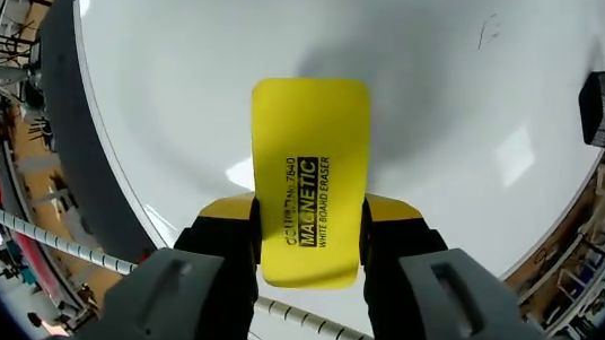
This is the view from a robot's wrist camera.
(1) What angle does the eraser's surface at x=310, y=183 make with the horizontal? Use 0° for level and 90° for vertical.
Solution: 3°.
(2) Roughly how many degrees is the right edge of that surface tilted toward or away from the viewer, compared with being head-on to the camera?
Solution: Toward the viewer by 1°.
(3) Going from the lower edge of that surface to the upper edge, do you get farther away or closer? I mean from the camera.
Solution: Closer.
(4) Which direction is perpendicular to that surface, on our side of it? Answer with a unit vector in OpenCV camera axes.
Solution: [-0.04, 0.29, -0.96]
